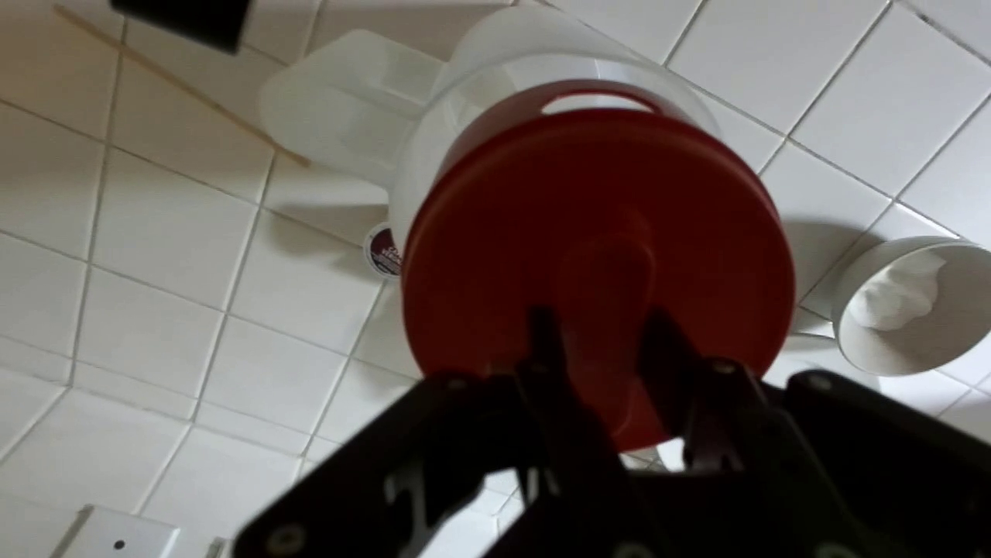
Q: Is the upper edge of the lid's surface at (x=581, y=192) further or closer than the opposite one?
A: closer
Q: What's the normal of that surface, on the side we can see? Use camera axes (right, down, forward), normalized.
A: [-0.04, 0.51, -0.86]
